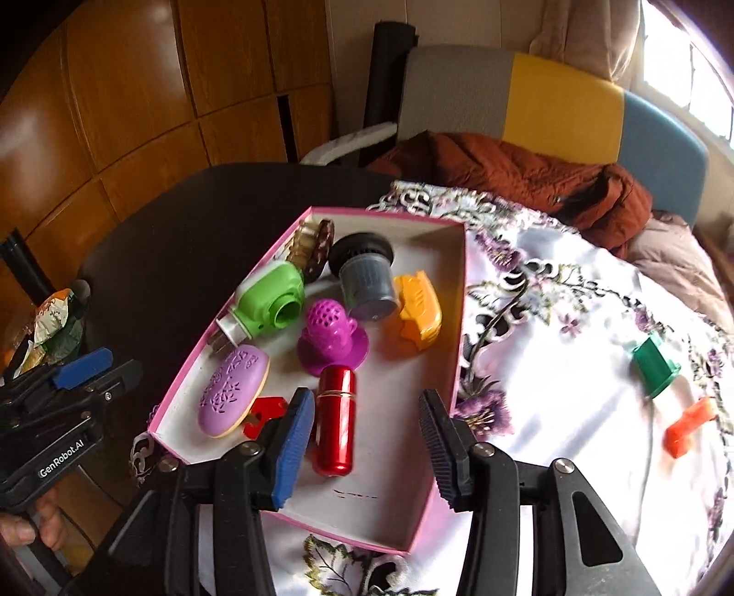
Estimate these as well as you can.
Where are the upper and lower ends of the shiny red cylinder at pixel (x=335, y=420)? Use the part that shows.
(x=339, y=365) and (x=332, y=476)
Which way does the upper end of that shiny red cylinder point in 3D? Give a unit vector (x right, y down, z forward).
(0.01, -0.74, 0.67)
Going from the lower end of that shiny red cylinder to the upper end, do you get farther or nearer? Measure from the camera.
farther
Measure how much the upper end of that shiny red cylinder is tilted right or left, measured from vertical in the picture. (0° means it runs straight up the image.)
4° right
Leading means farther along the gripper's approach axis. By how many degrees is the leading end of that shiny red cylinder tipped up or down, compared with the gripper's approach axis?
37° up
